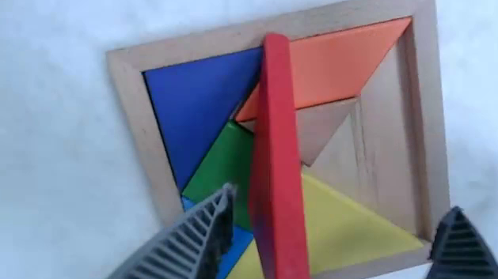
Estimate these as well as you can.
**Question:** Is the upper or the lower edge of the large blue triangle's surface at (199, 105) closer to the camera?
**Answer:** the upper edge

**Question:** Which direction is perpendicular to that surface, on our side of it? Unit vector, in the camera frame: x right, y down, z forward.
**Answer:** [0.06, 0.25, -0.97]

